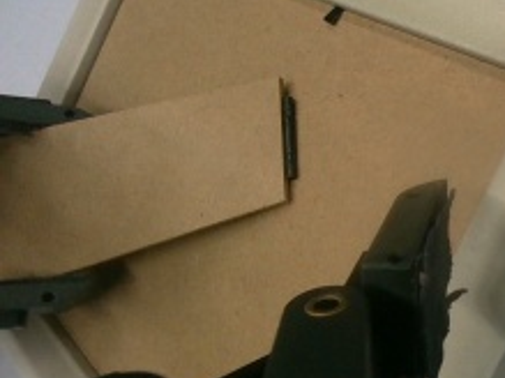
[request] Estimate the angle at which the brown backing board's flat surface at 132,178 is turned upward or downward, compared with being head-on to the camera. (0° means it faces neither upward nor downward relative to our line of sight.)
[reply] Up by 1 degree
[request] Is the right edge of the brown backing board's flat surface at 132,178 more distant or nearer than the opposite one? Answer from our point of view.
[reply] Nearer
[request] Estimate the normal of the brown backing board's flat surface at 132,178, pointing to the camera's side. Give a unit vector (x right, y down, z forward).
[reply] x=-0.43, y=0.00, z=-0.90
